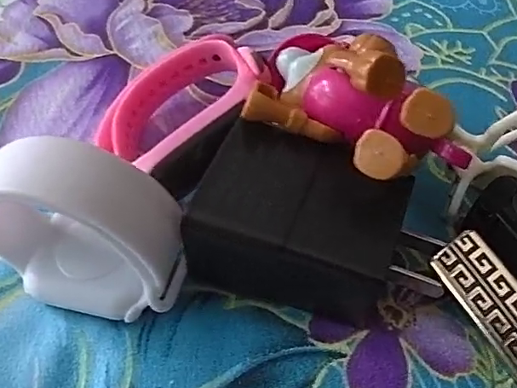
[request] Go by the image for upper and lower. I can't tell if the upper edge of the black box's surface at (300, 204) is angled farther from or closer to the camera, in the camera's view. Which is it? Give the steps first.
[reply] Normal (right, down, forward): x=0.02, y=-0.57, z=-0.82
Result: Farther from the camera
